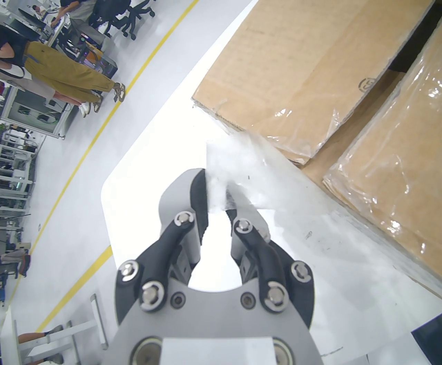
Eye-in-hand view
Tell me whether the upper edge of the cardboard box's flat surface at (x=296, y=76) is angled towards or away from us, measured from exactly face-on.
Away from us.
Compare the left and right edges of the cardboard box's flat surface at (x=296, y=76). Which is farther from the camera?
The left edge.
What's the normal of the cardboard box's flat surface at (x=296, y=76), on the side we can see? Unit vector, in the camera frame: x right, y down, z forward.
x=-0.48, y=-0.14, z=-0.87
